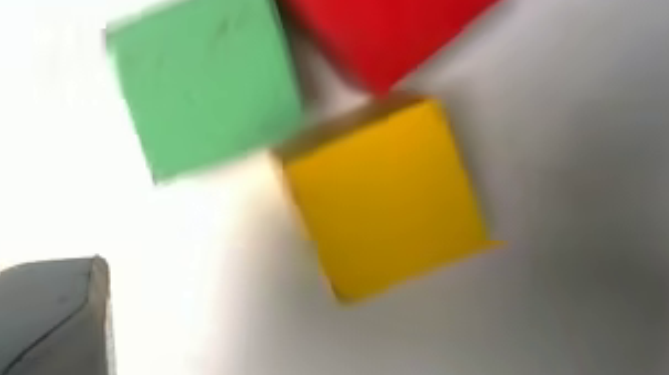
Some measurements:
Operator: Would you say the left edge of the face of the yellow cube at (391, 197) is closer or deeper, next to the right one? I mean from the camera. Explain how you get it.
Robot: Normal (right, down, forward): x=0.18, y=0.17, z=-0.97
Result: closer
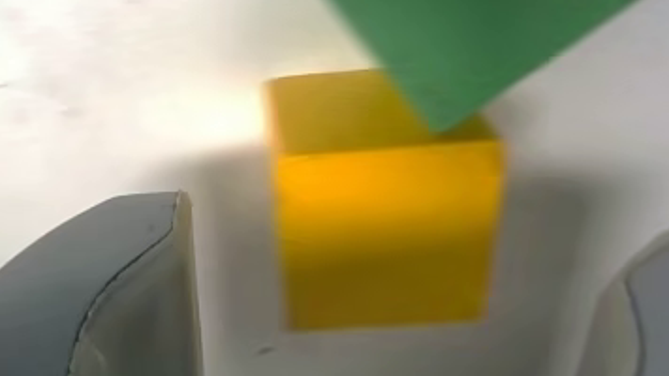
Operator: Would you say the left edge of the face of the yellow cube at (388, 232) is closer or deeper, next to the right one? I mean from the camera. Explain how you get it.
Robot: Normal (right, down, forward): x=0.13, y=0.45, z=-0.88
Result: closer
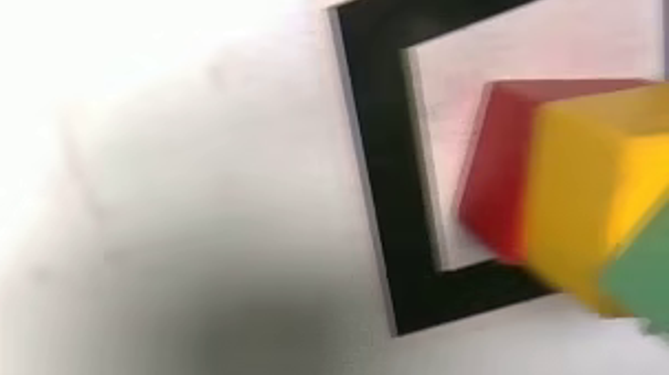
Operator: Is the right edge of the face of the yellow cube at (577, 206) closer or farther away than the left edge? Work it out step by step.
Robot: Normal (right, down, forward): x=-0.98, y=0.08, z=-0.21
Result: closer
